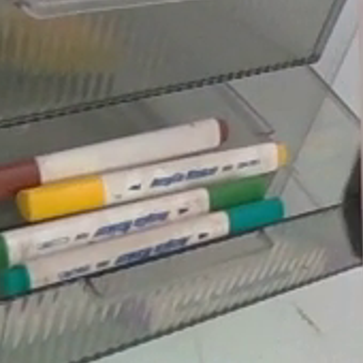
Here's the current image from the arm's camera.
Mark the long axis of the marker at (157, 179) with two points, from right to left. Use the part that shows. (288, 152) and (17, 207)
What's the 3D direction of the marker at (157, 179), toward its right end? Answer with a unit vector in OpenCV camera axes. (0.83, -0.19, 0.52)
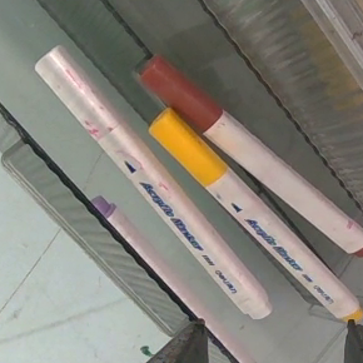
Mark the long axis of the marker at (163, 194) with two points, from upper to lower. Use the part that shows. (46, 54) and (265, 316)
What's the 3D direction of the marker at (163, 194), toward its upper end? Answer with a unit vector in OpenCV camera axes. (-0.61, -0.76, -0.21)
